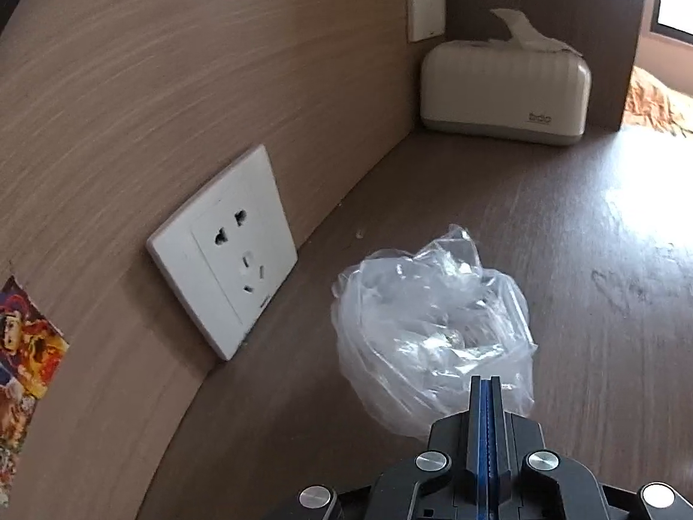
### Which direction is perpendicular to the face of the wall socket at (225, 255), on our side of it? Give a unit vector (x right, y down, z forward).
[0.86, 0.14, -0.49]

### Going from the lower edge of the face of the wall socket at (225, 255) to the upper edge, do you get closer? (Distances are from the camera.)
Yes.

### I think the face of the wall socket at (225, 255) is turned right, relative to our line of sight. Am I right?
Yes.

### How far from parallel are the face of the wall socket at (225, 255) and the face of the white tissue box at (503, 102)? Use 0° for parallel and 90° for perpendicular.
88 degrees.

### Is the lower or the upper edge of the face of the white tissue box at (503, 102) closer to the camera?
Upper.

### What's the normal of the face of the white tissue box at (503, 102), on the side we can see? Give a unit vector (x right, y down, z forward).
[-0.45, 0.59, -0.68]

